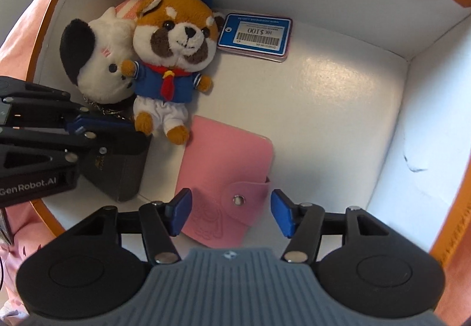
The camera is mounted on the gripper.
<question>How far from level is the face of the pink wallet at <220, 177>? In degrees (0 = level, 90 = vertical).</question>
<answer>5°.</answer>
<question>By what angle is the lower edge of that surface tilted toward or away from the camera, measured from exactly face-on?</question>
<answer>8° away from the camera.</answer>
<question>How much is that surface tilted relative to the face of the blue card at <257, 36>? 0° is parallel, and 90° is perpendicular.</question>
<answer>4°.</answer>
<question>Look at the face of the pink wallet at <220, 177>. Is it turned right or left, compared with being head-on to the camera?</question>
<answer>Left.</answer>
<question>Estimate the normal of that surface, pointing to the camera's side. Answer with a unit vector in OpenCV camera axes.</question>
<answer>[-0.30, 0.07, -0.95]</answer>
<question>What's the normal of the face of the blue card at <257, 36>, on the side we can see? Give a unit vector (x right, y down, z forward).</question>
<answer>[-0.30, 0.13, -0.95]</answer>
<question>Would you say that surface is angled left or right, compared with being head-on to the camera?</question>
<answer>Left.</answer>
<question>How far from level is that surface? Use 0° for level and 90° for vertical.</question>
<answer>2°.</answer>
